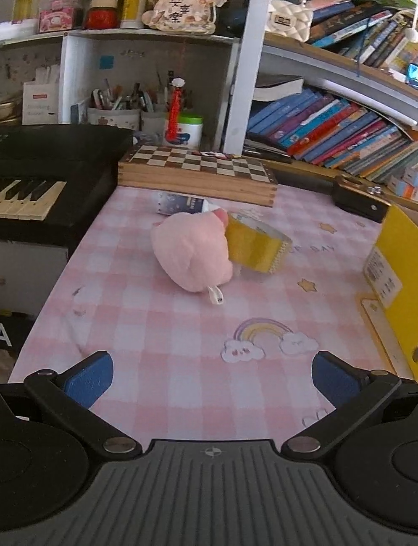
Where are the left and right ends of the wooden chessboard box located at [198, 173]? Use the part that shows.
[118, 163] and [276, 188]
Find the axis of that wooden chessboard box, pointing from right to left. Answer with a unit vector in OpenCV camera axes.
(-0.99, -0.16, -0.06)
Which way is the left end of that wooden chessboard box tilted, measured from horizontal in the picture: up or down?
up
